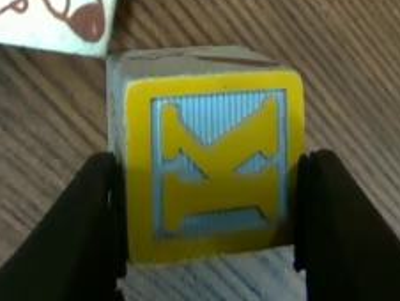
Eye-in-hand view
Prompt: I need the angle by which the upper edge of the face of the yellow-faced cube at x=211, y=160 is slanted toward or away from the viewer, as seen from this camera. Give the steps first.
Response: Normal (right, down, forward): [0.17, 0.22, -0.96]
Result: 14° toward.

